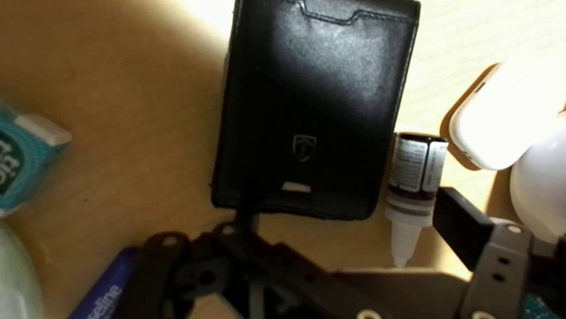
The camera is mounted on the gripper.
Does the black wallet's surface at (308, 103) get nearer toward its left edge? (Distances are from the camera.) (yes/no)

Yes

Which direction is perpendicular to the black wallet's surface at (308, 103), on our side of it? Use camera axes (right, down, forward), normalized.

(0.11, 0.20, -0.97)

